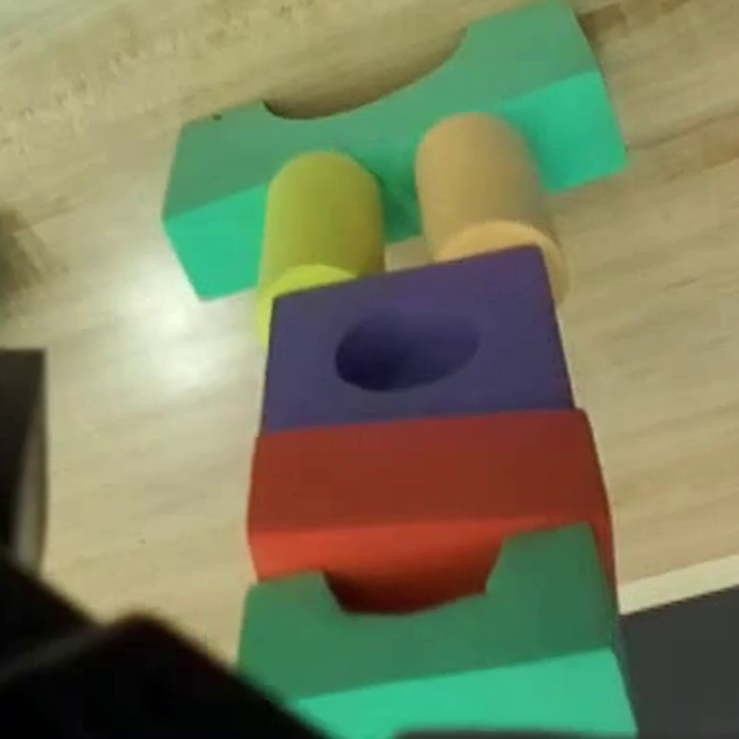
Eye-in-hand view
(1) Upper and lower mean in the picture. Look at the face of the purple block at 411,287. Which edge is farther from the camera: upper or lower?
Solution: upper
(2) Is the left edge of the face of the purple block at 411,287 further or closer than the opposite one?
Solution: further
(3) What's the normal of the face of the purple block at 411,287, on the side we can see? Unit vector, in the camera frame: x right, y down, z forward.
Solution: x=-0.22, y=-0.79, z=-0.57
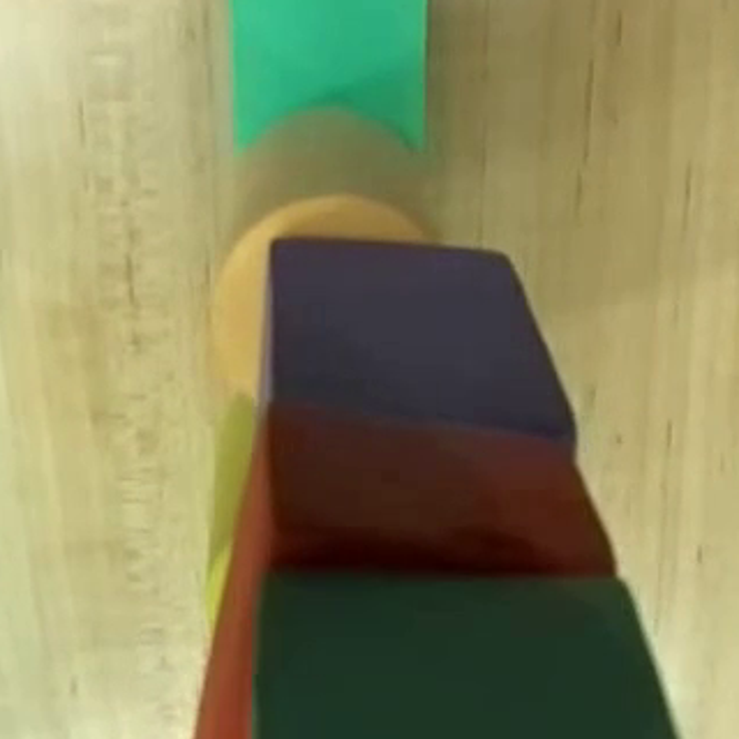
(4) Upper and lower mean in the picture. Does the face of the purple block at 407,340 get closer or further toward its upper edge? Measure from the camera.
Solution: further
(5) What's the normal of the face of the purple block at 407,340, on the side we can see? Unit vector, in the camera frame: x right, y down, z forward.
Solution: x=0.11, y=-0.93, z=-0.34
